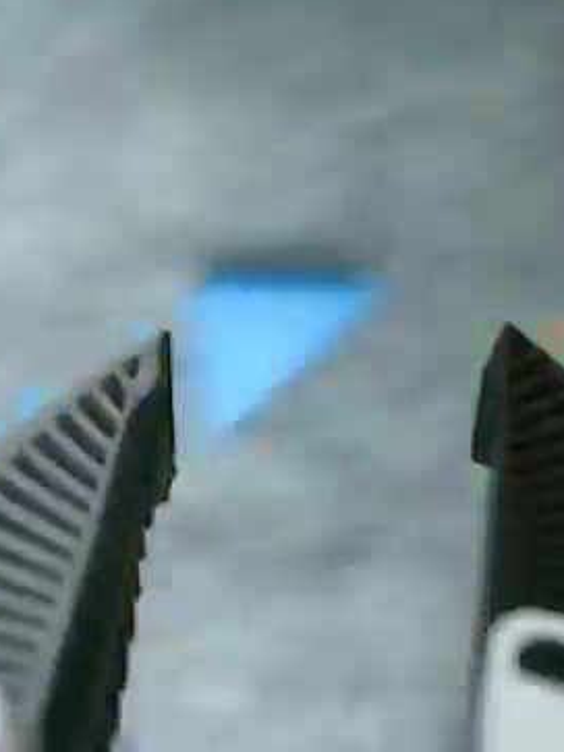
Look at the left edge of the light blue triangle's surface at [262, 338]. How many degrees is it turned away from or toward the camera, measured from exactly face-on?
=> 6° away
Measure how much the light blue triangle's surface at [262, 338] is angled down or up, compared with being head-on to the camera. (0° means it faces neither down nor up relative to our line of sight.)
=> 28° down
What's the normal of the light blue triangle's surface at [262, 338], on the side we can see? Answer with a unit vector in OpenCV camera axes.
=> [-0.07, 0.51, -0.86]
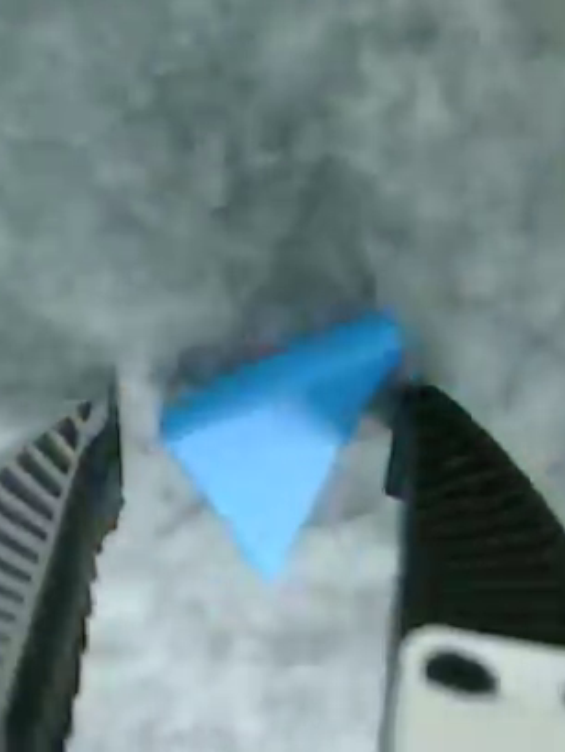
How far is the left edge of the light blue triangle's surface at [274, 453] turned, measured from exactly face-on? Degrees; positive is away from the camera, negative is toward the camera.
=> -15
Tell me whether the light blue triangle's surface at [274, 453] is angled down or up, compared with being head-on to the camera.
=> down
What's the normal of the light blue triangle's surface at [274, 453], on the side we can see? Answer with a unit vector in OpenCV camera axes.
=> [0.21, 0.55, -0.81]
